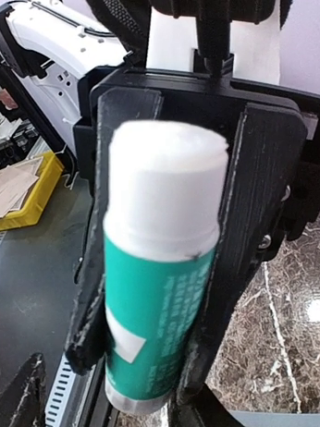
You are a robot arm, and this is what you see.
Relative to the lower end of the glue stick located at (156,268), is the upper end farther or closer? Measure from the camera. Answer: closer
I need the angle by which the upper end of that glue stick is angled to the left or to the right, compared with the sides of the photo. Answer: 7 deg right
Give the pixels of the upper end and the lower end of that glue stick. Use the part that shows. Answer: (169,121) and (135,414)
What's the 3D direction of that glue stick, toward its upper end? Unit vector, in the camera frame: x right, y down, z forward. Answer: [0.08, -0.87, -0.49]
